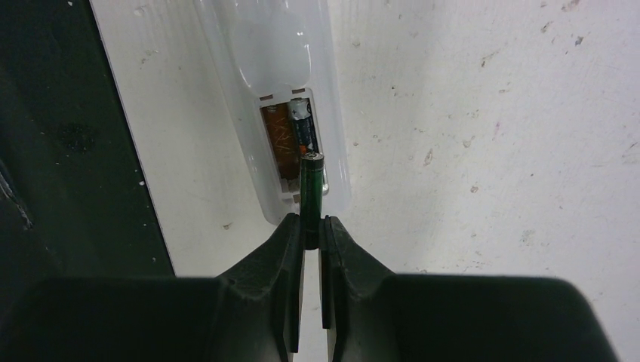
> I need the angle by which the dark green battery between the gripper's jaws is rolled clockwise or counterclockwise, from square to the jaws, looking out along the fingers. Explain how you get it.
Ends: upper <311, 152>; lower <310, 249>
Axis, lower to upper (right, down, forward): x=0.02, y=-0.96, z=-0.29
Fingers: x=-0.01, y=-0.77, z=0.64
Result: 1 deg clockwise
